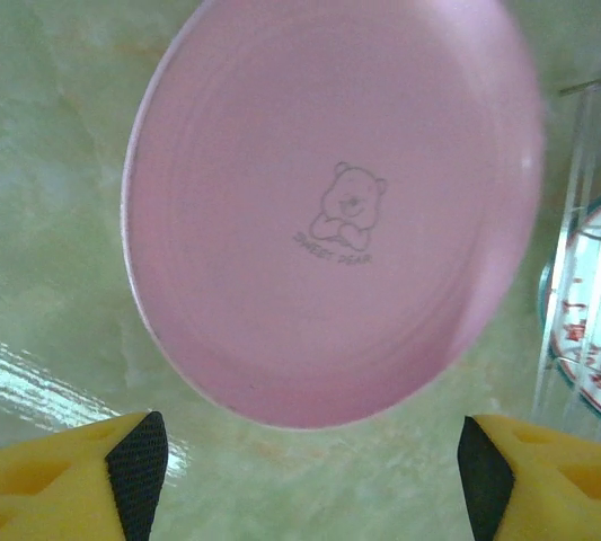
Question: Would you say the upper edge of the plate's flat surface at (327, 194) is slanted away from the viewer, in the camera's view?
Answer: no

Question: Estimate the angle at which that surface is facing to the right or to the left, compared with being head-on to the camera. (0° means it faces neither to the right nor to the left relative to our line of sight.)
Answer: 31° right

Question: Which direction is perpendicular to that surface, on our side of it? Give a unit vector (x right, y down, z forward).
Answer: [0.46, 0.30, -0.83]

